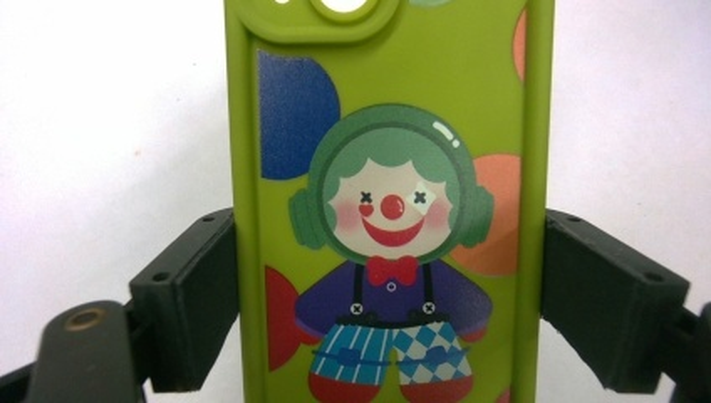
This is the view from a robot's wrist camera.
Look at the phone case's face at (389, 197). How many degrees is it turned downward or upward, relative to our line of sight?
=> 7 degrees down
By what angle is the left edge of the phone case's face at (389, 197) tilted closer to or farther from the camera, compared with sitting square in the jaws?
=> 0 degrees
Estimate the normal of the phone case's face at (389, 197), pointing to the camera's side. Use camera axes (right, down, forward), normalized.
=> (0.01, 0.14, -0.99)
